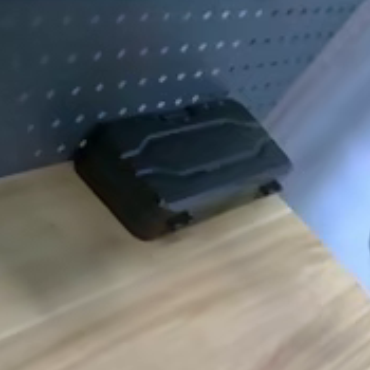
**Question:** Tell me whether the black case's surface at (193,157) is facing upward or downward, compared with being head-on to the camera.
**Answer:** up

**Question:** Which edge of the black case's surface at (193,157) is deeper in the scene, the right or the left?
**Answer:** right

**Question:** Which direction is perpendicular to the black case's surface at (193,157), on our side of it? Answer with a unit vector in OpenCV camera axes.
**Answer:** (0.57, -0.68, -0.45)

